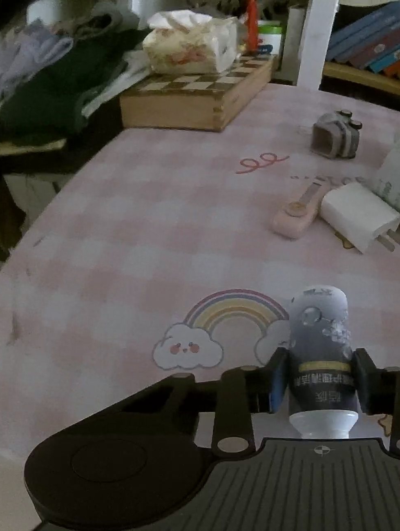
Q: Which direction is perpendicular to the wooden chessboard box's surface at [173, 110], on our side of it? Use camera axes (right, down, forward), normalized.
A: (-0.34, 0.67, -0.66)
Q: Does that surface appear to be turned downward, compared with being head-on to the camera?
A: Yes
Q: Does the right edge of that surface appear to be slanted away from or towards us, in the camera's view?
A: Towards
